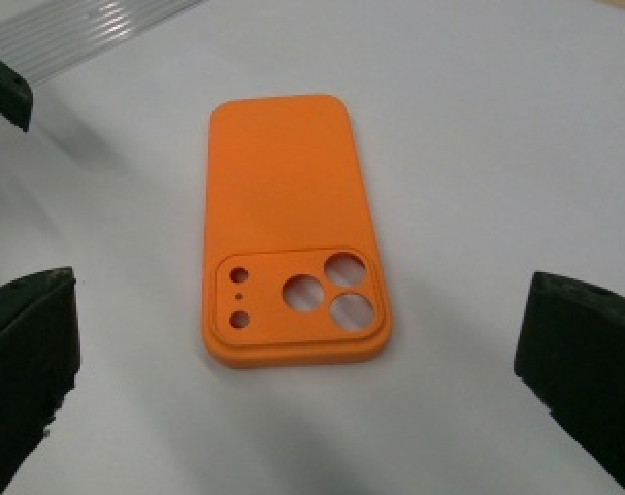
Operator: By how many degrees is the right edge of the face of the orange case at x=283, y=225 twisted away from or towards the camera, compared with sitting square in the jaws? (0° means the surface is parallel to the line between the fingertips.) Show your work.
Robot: Normal (right, down, forward): [0.00, -0.57, -0.82]
Line between the fingertips: [0.99, 0.01, 0.14]
Result: Towards by 7 degrees
